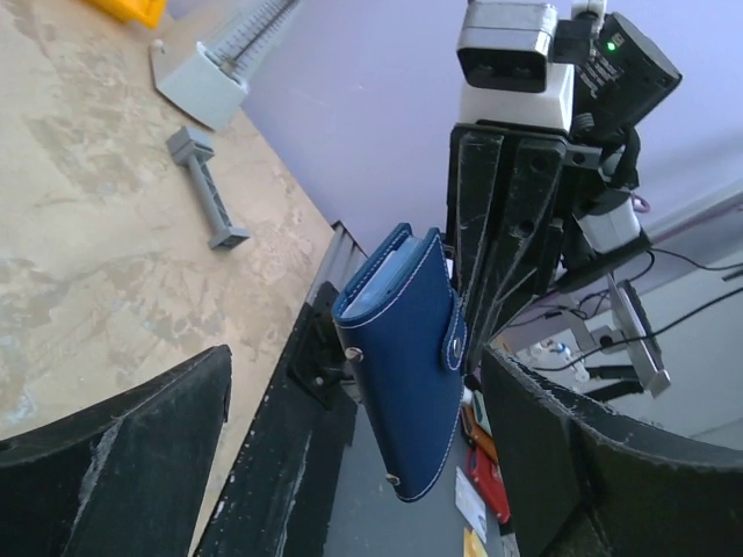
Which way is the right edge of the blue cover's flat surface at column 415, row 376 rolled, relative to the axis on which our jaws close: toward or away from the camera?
away
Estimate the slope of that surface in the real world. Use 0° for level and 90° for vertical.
38°
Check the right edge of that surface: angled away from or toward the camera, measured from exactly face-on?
away
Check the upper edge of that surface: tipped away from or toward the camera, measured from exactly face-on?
toward
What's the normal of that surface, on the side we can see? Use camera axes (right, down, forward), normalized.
[0.79, 0.11, -0.61]
